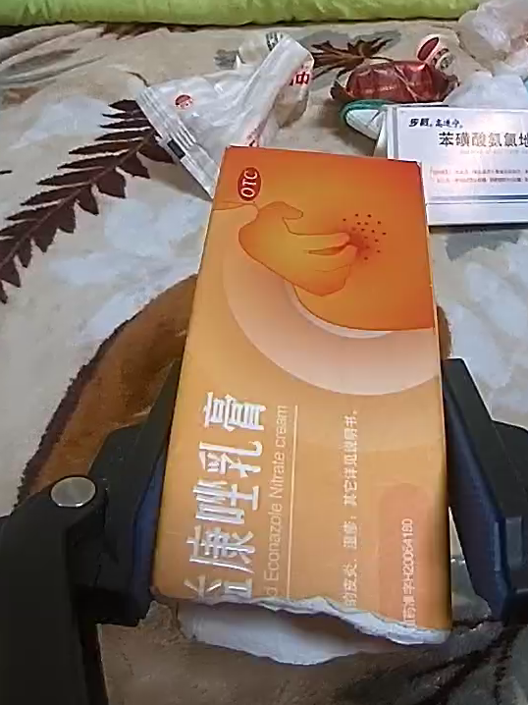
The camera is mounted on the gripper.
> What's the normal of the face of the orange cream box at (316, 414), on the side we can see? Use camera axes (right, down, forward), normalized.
[0.05, -0.50, -0.87]
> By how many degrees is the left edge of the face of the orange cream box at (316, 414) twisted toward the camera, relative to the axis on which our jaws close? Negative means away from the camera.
7
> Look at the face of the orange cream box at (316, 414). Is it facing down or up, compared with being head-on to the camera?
up
